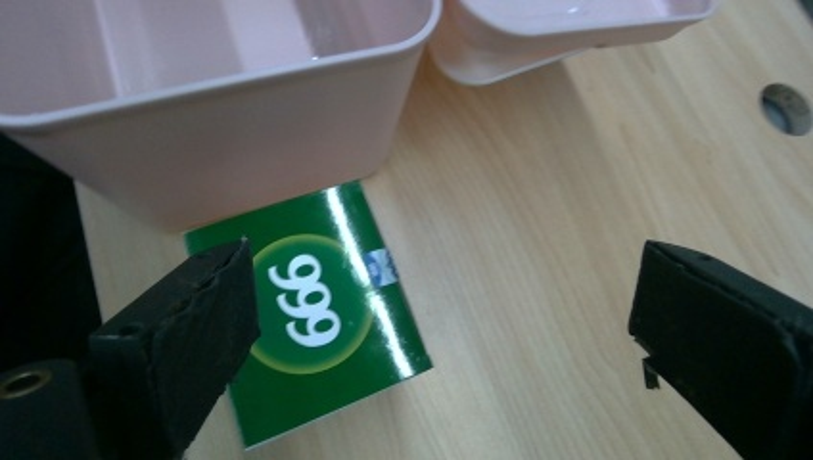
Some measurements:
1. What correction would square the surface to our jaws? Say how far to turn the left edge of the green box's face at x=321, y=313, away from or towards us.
turn it away from us by 7 degrees
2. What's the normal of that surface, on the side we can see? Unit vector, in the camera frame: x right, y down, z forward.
(0.14, -0.28, -0.95)
